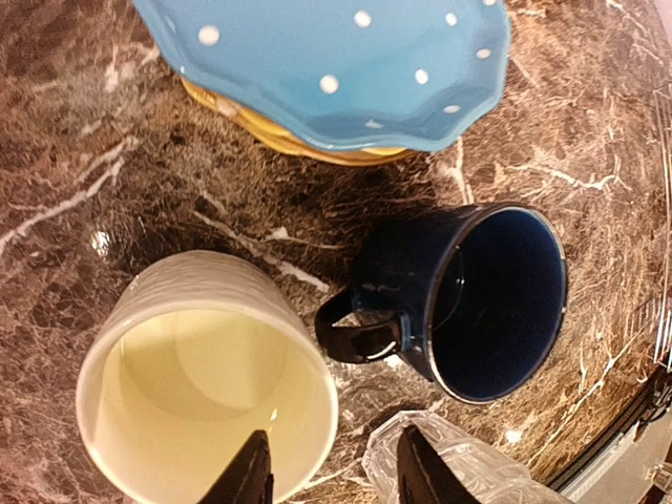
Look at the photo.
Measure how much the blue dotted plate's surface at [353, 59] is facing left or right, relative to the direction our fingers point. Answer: 28° right.
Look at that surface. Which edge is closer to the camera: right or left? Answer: Left.
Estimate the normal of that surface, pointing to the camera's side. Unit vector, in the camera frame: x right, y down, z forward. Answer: x=0.46, y=0.06, z=-0.89
